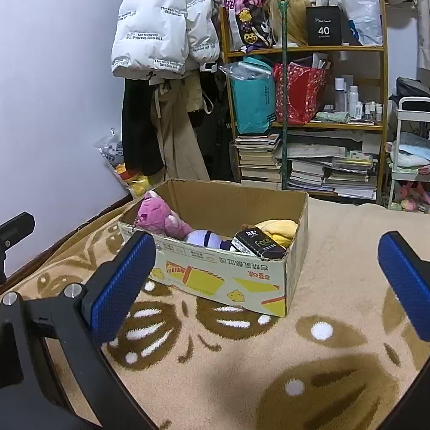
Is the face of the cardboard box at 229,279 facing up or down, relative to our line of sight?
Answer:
Down
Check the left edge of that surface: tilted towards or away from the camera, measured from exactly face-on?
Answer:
Away
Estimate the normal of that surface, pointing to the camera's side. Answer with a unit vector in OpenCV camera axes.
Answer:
(-0.43, 0.57, -0.70)
